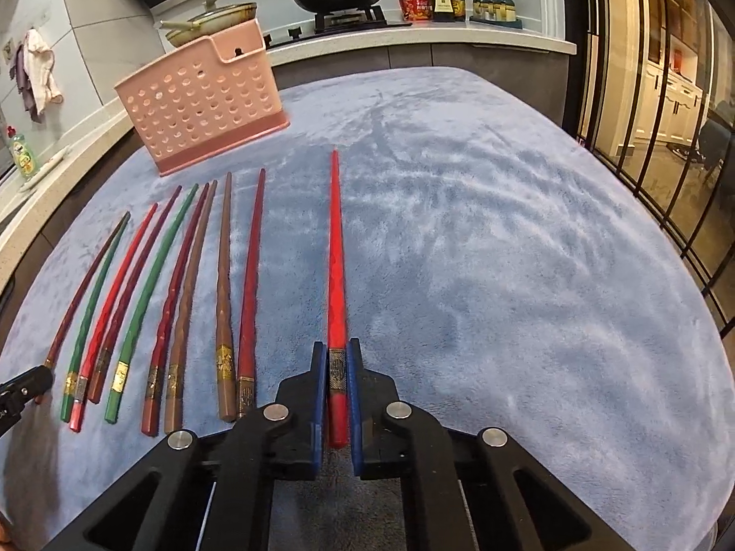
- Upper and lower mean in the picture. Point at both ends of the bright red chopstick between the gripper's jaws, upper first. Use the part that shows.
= (334, 150) and (338, 448)
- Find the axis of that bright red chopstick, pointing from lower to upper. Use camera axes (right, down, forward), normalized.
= x=-0.08, y=-0.70, z=0.71
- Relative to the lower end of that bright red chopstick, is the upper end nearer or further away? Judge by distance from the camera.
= further away
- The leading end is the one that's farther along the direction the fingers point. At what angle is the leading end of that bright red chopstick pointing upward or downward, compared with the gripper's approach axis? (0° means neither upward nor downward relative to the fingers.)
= upward by 30°
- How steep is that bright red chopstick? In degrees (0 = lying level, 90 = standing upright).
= 4°
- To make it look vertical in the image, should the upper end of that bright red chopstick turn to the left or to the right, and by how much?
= turn it to the right by 1°
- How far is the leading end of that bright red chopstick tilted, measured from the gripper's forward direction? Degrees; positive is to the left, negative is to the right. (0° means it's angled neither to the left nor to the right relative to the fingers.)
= 1
